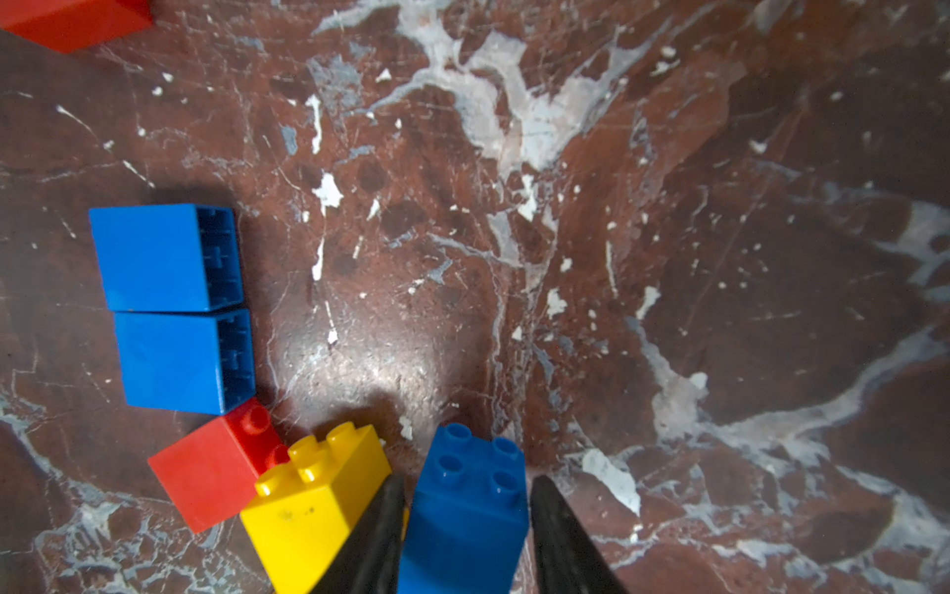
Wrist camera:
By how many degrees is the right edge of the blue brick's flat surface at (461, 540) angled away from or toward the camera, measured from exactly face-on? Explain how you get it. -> Normal (right, down, forward): (-0.04, 0.08, -1.00)
Result: 6° toward the camera
